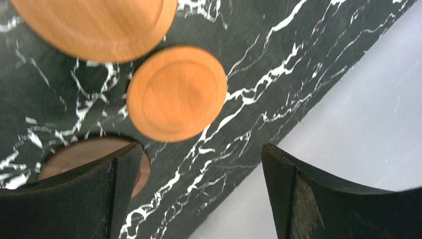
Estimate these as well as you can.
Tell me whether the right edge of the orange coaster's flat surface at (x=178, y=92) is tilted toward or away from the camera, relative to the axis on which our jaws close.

away

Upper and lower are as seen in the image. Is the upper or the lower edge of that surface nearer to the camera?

upper

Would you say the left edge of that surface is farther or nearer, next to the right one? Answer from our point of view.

nearer

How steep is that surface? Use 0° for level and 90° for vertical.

0 degrees

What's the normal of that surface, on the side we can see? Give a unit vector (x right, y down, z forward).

x=0.45, y=0.53, z=-0.72

